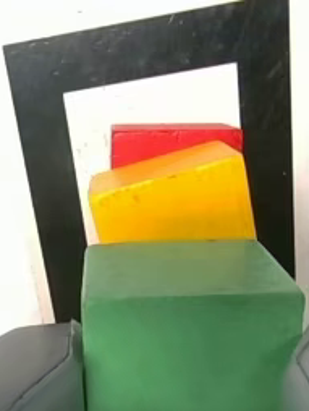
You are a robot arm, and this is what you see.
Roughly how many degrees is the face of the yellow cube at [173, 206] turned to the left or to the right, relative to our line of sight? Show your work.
Normal (right, down, forward): [0.05, 0.04, -1.00]
Result: Right by 4°.

